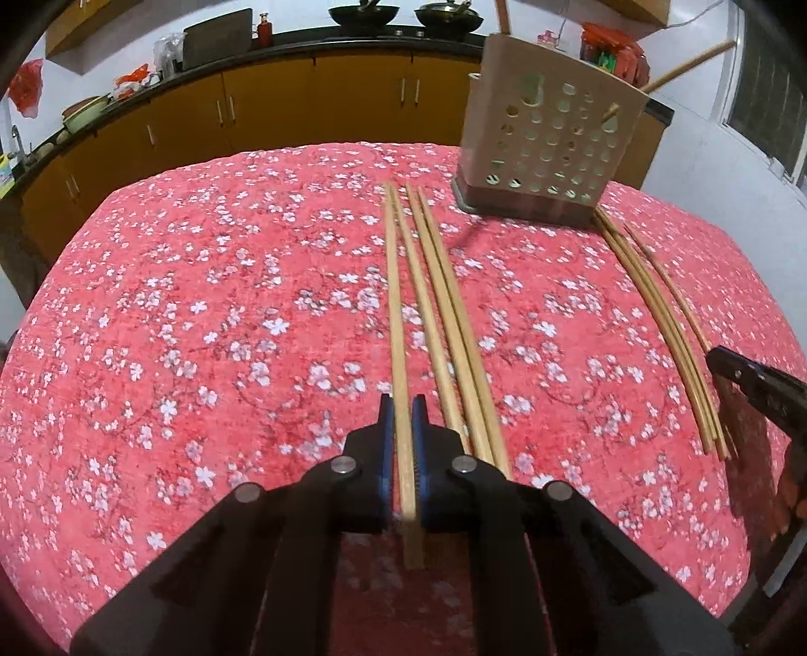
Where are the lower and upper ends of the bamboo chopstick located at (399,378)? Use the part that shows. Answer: (413,569) and (387,185)
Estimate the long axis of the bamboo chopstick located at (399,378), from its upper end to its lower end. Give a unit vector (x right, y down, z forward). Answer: (0.06, 0.75, -0.65)
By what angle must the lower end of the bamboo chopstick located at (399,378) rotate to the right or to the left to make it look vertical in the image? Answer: Turn it left by 4 deg.
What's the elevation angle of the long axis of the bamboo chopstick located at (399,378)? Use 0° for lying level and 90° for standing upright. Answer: 5 deg.
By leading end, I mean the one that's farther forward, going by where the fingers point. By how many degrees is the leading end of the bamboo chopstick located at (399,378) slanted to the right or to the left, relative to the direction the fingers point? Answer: Left by 4 deg.
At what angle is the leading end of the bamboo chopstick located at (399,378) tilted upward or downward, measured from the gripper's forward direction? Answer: Up by 34 deg.
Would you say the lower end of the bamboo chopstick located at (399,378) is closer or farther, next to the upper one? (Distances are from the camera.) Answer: Closer.
